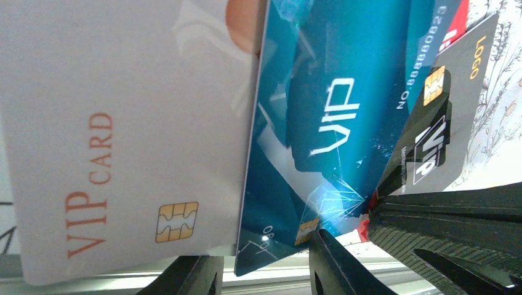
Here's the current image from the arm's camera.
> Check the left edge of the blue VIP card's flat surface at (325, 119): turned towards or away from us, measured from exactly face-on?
towards us
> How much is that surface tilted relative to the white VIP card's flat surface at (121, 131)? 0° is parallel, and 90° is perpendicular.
2°
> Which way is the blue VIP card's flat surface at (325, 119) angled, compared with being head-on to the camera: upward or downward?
downward
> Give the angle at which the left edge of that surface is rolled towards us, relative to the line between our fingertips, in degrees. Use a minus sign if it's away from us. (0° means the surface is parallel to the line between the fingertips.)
28
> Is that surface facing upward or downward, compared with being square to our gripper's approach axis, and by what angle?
downward by 10°
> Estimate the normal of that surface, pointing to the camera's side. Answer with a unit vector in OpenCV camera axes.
x=0.45, y=0.51, z=-0.73
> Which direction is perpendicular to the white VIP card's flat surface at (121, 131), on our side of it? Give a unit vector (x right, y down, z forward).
x=0.46, y=0.48, z=-0.75
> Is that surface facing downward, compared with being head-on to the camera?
yes
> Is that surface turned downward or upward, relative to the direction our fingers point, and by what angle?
downward by 9°
